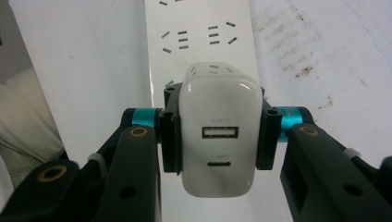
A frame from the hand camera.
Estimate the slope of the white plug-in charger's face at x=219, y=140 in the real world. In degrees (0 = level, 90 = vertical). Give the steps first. Normal (right, down, forward): (-0.02, 0.33, -0.94)
Up: (-0.15, -0.09, -0.99)
Result: 25 deg
